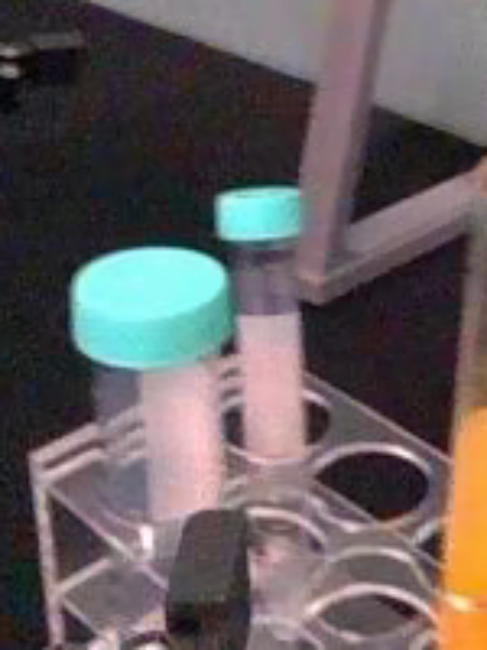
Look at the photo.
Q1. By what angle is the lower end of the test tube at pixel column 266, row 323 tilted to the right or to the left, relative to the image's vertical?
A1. 6 degrees right

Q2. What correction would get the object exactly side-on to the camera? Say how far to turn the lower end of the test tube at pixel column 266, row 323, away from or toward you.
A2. turn it 13 degrees toward me

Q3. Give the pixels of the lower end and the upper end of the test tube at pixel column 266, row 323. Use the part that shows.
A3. column 280, row 461 and column 252, row 188

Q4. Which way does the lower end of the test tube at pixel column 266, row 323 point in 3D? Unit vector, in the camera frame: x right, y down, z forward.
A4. [0.11, 0.97, 0.22]

